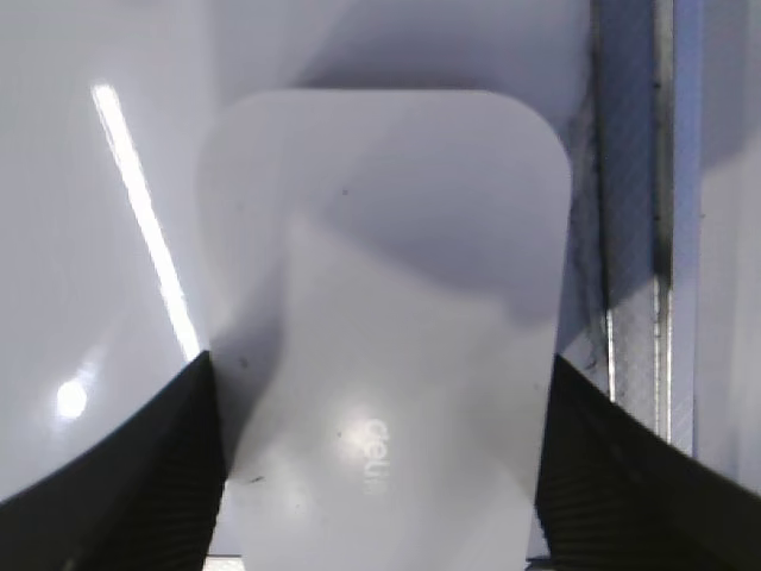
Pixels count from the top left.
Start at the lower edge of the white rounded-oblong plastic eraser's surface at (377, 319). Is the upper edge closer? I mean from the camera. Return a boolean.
true
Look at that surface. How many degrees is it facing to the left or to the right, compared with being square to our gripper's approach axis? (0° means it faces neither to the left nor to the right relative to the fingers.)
4 degrees left
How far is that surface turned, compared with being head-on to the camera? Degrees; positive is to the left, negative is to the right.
3
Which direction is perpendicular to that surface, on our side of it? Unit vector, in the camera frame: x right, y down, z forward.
x=-0.04, y=0.35, z=-0.93
